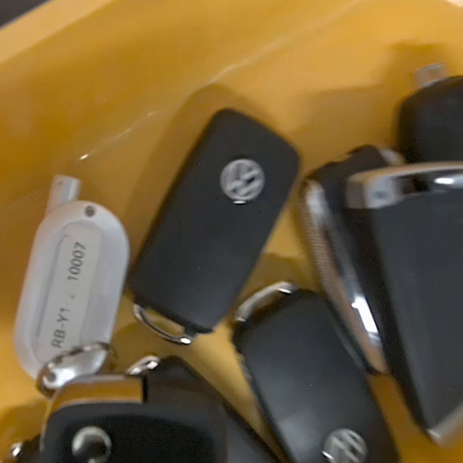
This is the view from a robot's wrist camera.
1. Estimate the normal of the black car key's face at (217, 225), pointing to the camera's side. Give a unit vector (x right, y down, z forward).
x=0.27, y=-0.06, z=-0.96
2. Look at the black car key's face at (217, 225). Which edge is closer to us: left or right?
The left edge
